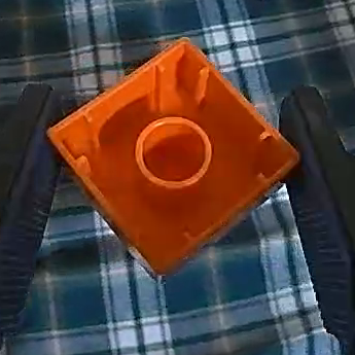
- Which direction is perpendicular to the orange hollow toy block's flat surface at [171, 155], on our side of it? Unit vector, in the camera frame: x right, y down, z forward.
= x=0.14, y=-0.12, z=-0.98
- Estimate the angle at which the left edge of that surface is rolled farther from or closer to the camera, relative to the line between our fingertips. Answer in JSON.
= {"direction": "closer", "degrees": 6}
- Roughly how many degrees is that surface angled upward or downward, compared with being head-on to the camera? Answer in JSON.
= {"direction": "up", "degrees": 9}
